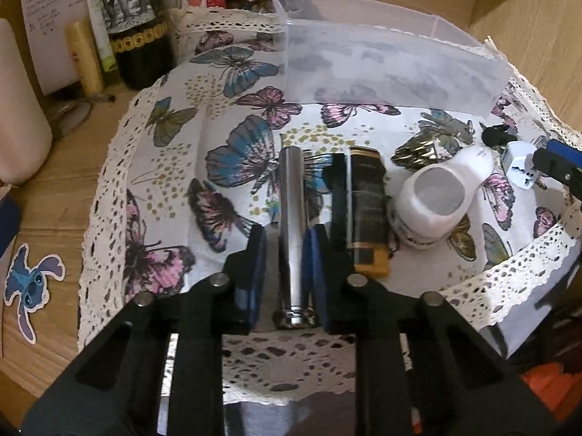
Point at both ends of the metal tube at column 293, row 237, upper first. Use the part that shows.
column 290, row 146 and column 296, row 328
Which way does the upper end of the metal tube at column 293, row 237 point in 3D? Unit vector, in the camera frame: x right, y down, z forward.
(-0.03, -0.88, 0.48)
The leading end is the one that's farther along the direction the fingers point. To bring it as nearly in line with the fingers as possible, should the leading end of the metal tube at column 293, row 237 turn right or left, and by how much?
Turn it 1° right
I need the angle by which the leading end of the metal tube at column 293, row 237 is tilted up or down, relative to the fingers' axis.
35° up
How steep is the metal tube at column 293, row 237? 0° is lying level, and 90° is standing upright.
1°
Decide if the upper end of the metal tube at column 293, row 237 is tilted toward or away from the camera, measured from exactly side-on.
Away
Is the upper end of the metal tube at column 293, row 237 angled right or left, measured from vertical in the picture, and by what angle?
2° left
